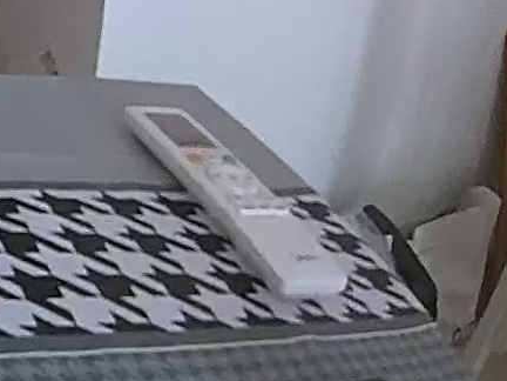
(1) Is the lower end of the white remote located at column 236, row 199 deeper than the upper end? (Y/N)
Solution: N
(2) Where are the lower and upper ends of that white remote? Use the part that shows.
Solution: column 328, row 309 and column 134, row 98
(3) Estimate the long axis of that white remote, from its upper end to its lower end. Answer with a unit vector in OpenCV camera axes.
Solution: (0.54, 0.49, -0.68)
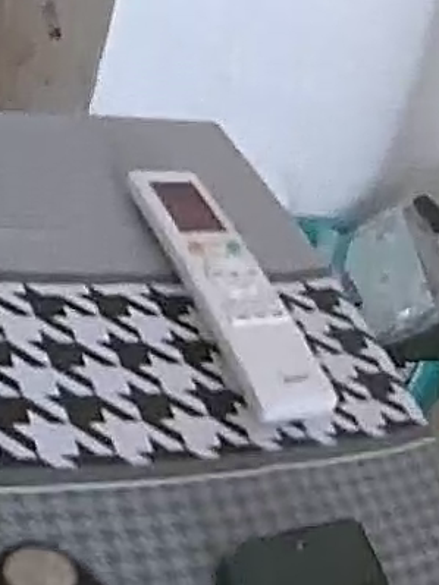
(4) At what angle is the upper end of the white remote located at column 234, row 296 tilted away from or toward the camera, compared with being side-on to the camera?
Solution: 39° away
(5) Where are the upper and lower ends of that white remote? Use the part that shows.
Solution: column 145, row 158 and column 311, row 438
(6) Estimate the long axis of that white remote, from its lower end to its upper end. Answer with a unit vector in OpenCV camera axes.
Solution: (-0.43, -0.65, 0.62)
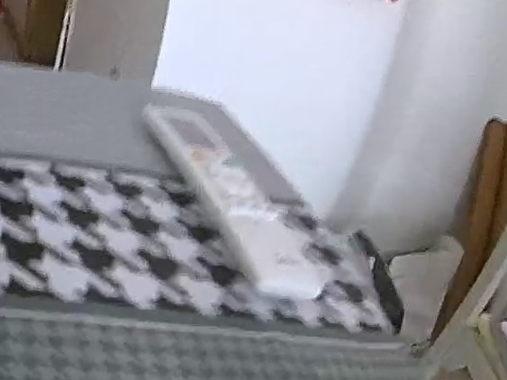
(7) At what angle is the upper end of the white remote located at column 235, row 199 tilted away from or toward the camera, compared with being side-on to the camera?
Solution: 47° away
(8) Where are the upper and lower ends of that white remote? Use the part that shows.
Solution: column 154, row 99 and column 305, row 307
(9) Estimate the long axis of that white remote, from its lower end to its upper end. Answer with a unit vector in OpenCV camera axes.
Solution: (-0.47, -0.55, 0.69)
